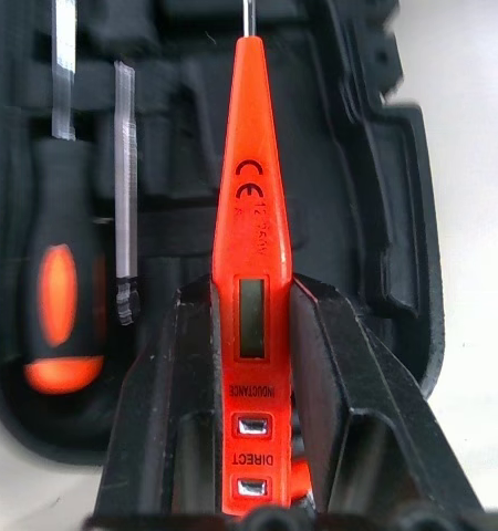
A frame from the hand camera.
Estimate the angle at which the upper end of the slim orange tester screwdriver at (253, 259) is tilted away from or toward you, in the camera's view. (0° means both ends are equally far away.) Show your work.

Ends: upper (244, 0); lower (261, 515)
Axis, lower to upper (right, down, forward): [-0.03, -1.00, 0.01]
Result: Away by 2 degrees

